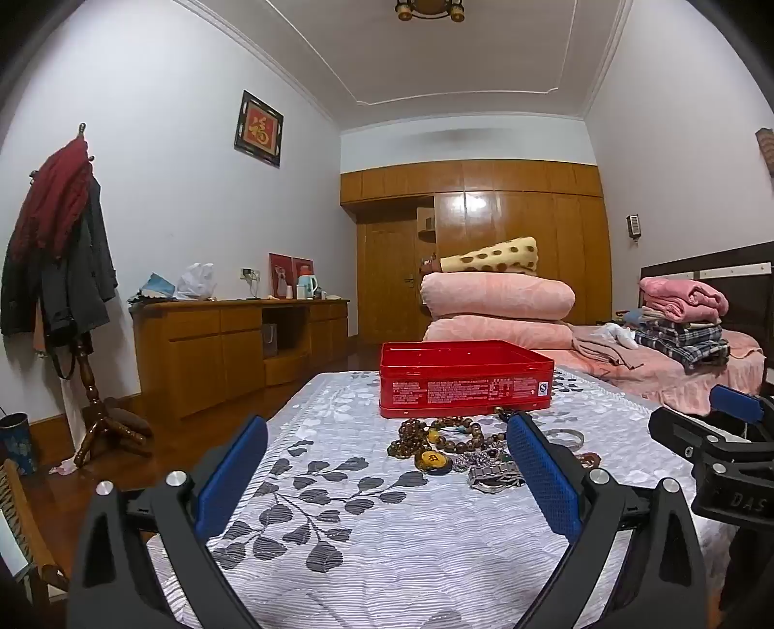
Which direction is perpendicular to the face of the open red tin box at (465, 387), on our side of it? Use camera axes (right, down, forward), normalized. (-0.01, 0.03, -1.00)
